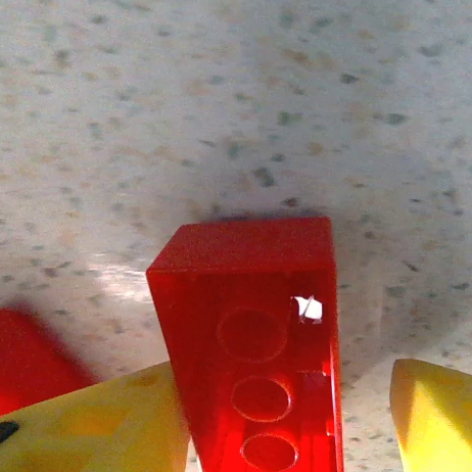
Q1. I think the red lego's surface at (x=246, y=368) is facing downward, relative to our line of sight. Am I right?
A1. yes

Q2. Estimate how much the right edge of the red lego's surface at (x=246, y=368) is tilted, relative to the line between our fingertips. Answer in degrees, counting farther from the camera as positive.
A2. -2

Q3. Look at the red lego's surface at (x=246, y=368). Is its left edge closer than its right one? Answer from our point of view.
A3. no

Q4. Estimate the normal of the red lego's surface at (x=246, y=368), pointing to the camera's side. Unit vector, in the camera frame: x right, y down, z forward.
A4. x=-0.15, y=0.41, z=-0.90

